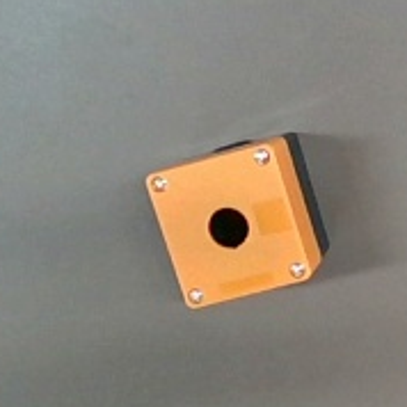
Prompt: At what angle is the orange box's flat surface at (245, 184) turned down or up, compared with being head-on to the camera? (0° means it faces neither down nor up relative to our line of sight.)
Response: 10 degrees down

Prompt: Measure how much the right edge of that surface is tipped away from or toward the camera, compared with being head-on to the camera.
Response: 15 degrees toward

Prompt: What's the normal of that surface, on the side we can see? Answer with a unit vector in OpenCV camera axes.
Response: (-0.29, 0.19, -0.94)

